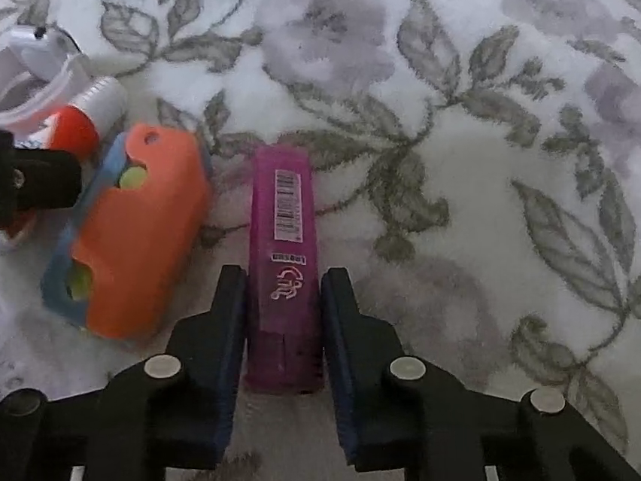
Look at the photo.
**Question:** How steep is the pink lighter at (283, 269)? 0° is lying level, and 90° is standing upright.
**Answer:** 7°

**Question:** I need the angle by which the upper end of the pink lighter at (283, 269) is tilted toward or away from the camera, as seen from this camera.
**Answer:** away by 29°

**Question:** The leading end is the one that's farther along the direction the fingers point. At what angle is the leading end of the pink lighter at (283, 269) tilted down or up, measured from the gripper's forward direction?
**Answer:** up by 34°

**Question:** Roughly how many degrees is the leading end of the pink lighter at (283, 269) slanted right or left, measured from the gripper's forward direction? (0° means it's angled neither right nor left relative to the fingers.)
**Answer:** left by 1°

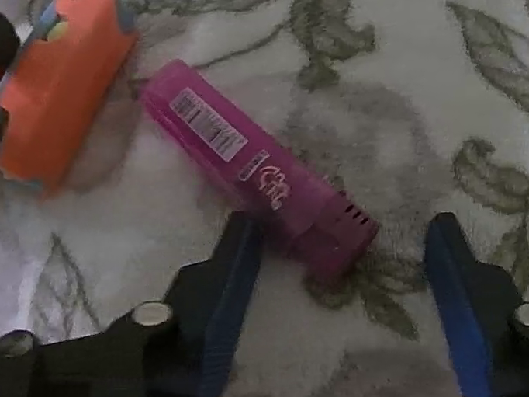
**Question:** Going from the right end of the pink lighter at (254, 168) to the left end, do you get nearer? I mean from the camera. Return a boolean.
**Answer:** false

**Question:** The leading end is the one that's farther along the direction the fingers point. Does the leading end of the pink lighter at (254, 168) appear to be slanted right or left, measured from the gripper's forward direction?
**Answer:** left

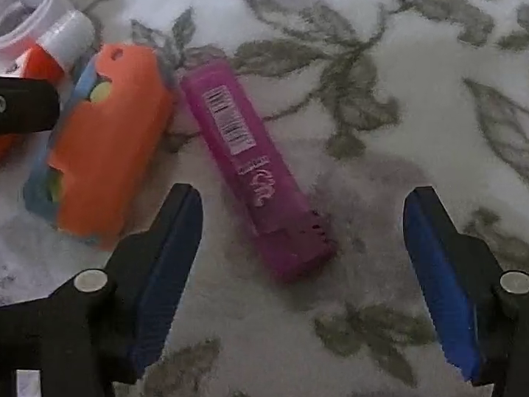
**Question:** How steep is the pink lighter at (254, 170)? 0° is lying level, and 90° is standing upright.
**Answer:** 1°

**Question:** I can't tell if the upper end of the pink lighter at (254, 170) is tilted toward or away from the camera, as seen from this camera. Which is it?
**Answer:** away

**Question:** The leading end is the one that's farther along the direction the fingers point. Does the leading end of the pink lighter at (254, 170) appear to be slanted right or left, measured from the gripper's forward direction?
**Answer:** left

